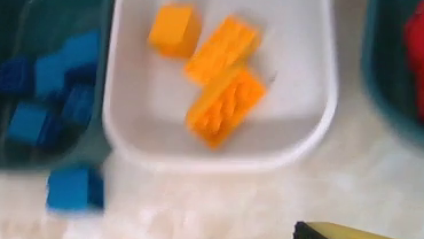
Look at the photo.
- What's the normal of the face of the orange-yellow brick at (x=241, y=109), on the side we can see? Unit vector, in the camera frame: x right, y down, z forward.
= x=0.38, y=0.29, z=-0.88
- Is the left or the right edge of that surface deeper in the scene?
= Right.
